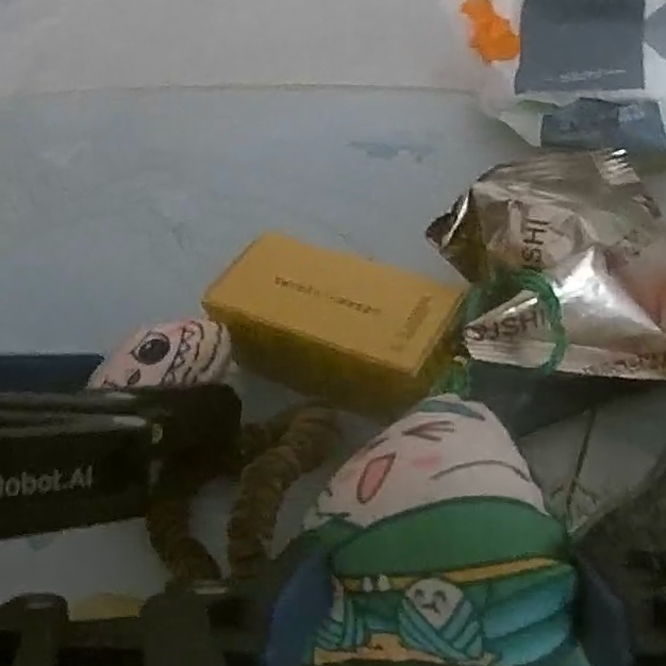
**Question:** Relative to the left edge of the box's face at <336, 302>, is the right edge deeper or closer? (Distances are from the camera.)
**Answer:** Closer

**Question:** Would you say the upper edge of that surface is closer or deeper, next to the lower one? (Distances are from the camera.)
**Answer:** Deeper

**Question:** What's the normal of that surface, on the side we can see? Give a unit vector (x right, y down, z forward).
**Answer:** [-0.25, -0.62, -0.75]

